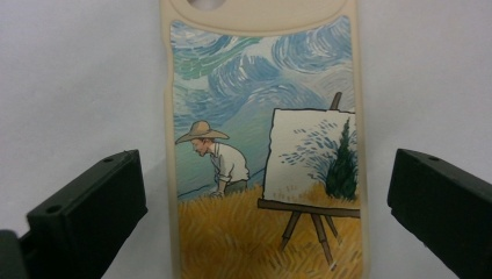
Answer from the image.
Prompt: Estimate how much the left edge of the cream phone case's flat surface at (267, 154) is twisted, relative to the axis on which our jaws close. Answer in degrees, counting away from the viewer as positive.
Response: -2

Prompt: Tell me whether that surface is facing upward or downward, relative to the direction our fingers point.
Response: up

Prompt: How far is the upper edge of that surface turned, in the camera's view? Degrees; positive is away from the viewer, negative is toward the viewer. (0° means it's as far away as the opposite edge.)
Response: 0

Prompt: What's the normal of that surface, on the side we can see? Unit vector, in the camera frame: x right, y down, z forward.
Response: (0.04, -0.06, -1.00)

